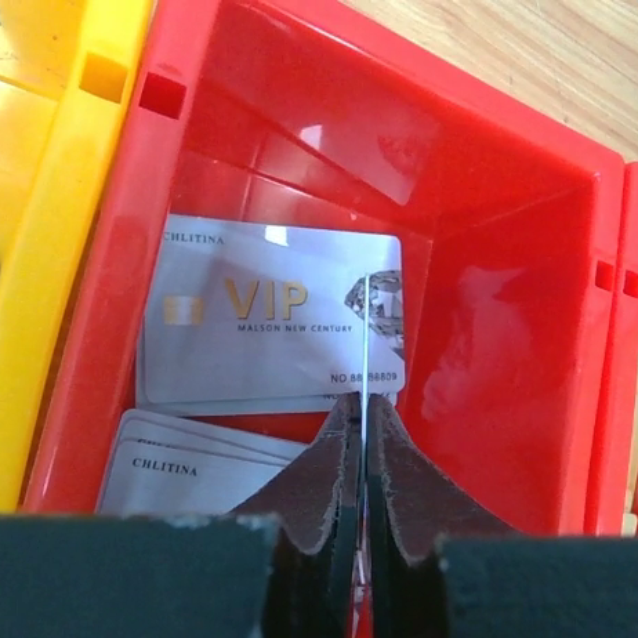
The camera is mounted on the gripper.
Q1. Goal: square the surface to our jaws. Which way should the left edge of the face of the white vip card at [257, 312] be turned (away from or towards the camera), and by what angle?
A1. turn it away from the camera by 27 degrees

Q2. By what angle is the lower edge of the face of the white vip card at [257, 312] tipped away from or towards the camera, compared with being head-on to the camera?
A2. towards the camera by 6 degrees

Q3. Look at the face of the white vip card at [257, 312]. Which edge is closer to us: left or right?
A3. the left edge

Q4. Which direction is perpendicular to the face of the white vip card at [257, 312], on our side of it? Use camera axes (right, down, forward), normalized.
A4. x=0.39, y=-0.10, z=-0.91

